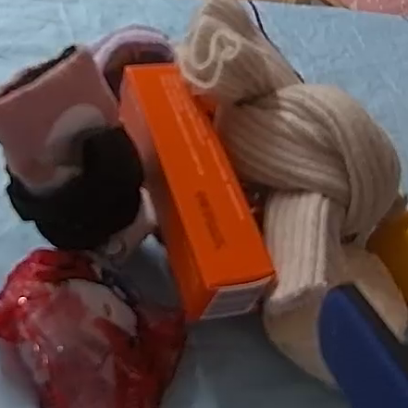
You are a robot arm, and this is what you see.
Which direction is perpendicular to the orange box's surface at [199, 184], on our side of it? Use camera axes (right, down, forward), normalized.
x=0.25, y=-0.56, z=-0.79

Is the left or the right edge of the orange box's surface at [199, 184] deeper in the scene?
Right.

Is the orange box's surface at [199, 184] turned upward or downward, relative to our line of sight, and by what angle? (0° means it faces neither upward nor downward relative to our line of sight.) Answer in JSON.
{"direction": "up", "degrees": 37}

